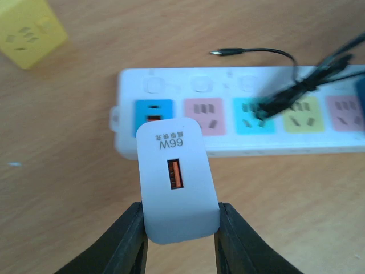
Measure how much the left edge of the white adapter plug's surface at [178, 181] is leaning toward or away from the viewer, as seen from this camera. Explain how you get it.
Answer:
Normal (right, down, forward): (0.09, -0.37, -0.93)
Result: 4 degrees toward
